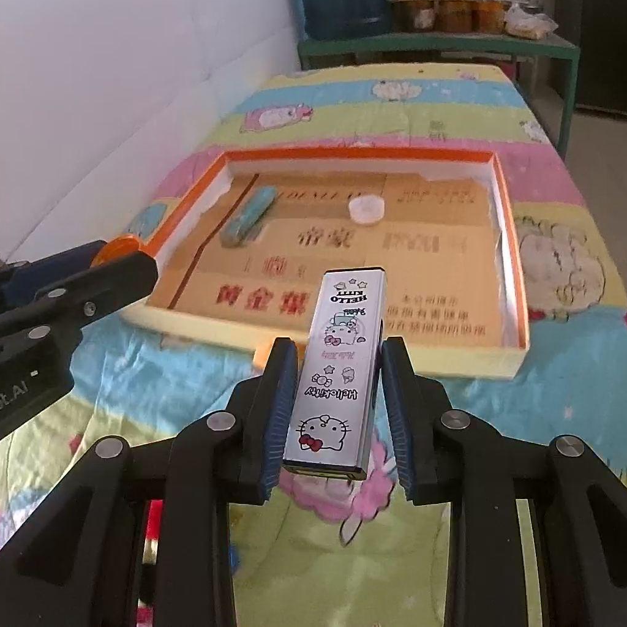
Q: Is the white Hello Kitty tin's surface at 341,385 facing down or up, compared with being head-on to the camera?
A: Up
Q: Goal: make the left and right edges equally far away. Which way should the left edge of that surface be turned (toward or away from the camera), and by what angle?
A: Turn it toward the camera by 12°
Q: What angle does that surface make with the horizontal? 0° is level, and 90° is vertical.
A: 4°
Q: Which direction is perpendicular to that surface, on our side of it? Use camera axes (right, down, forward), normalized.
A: x=-0.24, y=-0.62, z=-0.75
